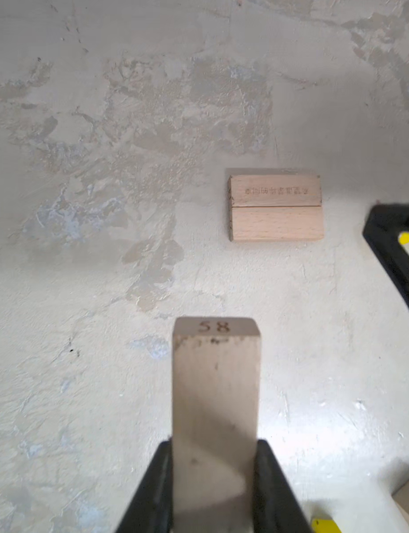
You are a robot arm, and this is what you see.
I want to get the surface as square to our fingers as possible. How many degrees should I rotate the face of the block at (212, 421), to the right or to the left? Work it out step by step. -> Normal (right, down, forward): (0.01, 0.12, -0.99)
Fingers: (0.02, -0.47, 0.88)
Result: Turn it 2 degrees left
